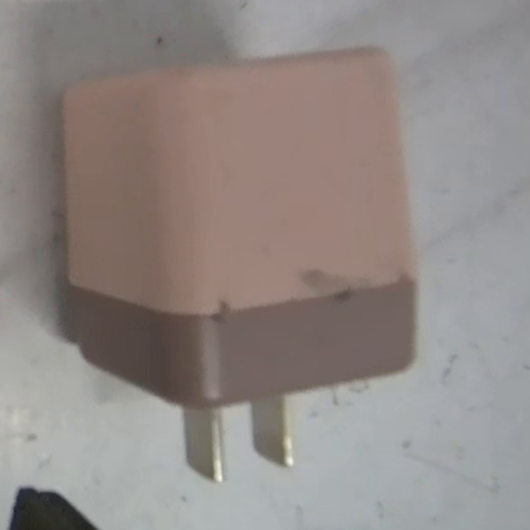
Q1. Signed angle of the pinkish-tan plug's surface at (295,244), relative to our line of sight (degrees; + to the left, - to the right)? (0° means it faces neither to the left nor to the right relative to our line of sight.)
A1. -47

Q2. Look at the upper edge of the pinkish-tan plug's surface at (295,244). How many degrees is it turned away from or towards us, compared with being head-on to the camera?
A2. Towards us by 9 deg.

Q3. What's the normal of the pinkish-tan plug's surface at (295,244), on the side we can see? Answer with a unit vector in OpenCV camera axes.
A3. x=0.71, y=0.13, z=-0.69

